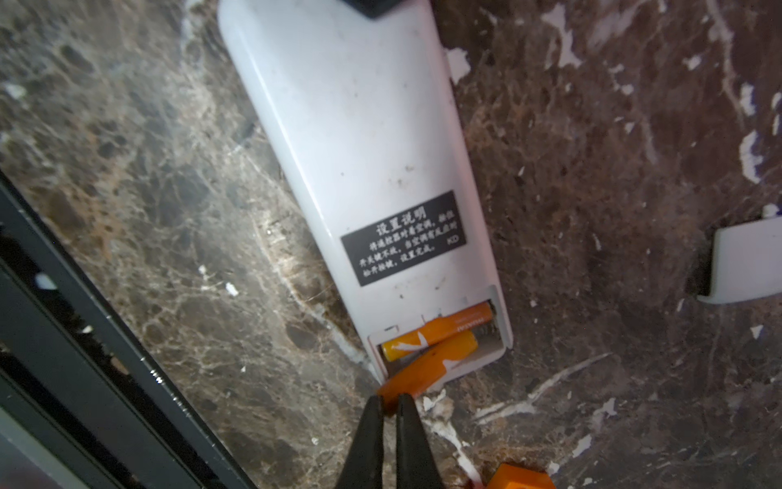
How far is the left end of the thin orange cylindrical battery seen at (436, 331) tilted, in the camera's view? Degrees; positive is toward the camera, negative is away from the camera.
4
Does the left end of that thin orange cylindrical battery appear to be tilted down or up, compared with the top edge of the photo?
down
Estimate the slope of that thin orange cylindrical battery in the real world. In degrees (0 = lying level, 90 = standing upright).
1°
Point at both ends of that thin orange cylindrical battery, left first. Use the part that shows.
(383, 354) and (491, 308)
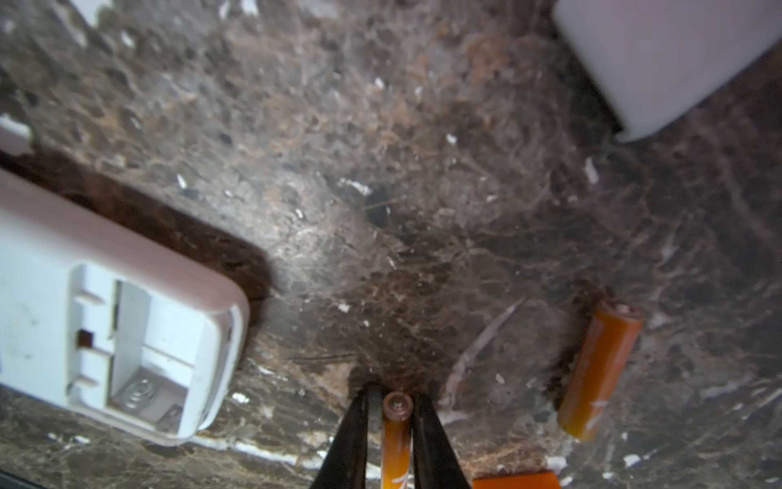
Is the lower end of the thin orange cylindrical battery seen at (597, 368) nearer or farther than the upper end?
farther
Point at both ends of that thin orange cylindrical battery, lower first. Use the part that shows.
(570, 434) and (623, 303)
